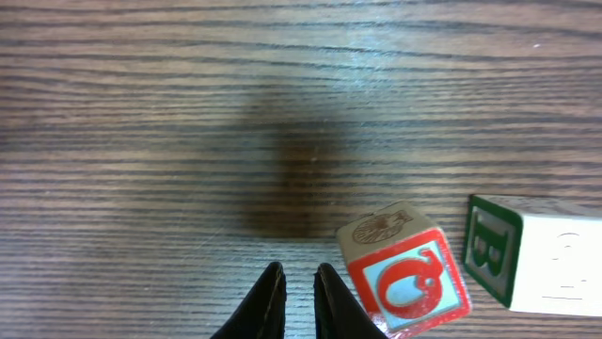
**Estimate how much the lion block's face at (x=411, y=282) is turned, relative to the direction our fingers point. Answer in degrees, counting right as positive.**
-4

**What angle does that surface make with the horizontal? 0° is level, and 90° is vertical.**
13 degrees

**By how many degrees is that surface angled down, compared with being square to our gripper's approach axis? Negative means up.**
-29

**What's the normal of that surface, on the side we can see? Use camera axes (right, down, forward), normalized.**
x=-0.06, y=-0.08, z=-1.00

